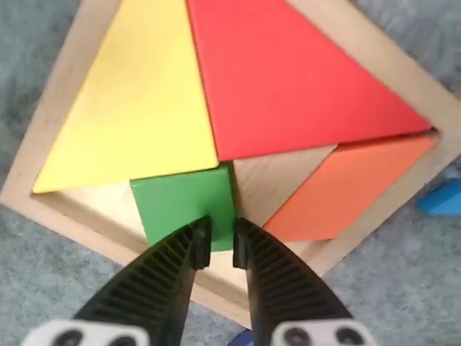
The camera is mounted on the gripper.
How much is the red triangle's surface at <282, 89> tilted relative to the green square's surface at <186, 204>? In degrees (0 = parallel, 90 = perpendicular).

2°.

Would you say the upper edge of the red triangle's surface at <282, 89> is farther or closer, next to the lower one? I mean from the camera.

Closer.

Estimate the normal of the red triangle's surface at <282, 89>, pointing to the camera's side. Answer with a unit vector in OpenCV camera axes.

x=-0.08, y=0.45, z=-0.89

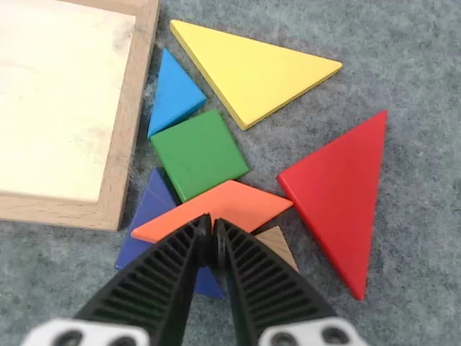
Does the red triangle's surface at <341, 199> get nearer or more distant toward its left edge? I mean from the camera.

Nearer.

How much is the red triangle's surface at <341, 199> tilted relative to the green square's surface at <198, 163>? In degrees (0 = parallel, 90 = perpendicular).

4°.

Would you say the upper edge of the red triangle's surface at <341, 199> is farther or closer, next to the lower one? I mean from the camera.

Farther.

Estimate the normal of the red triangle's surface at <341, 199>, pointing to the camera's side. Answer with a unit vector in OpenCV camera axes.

x=0.15, y=-0.24, z=-0.96

